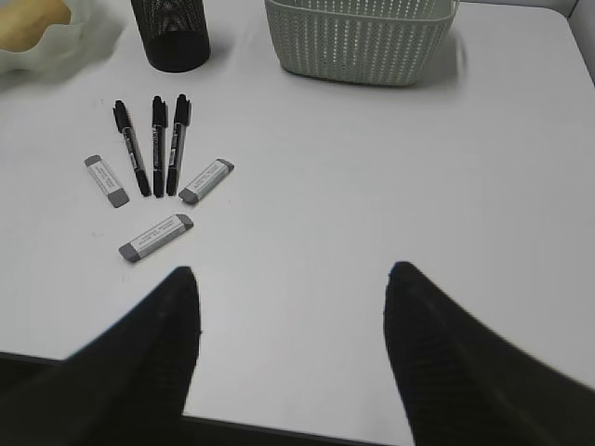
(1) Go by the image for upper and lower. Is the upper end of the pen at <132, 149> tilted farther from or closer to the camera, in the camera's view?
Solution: farther
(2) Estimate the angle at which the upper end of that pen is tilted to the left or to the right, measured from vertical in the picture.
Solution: 18° left
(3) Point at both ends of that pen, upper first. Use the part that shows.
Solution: <117, 101> and <147, 195>
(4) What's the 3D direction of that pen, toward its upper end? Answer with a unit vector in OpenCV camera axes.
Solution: (-0.41, -0.76, 0.51)
